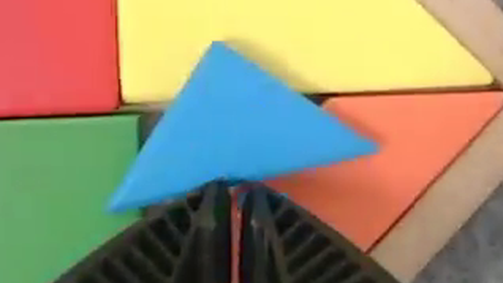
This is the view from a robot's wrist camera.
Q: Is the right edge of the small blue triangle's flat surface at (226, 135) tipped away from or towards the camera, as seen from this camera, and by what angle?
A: 3° away from the camera.
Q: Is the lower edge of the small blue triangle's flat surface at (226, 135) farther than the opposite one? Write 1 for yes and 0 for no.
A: 1
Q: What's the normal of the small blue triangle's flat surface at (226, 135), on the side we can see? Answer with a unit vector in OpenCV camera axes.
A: [0.09, 0.17, -0.98]
